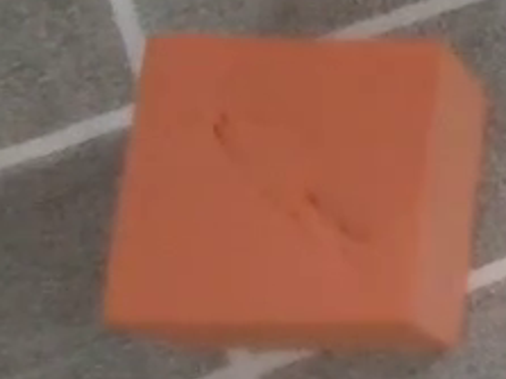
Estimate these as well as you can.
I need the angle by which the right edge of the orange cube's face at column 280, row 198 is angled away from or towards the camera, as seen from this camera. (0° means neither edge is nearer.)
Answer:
15 degrees towards the camera
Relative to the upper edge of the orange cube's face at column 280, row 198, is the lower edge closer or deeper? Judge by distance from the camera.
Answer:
closer
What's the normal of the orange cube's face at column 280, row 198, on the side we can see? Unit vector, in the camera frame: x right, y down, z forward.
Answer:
[-0.26, -0.16, -0.95]
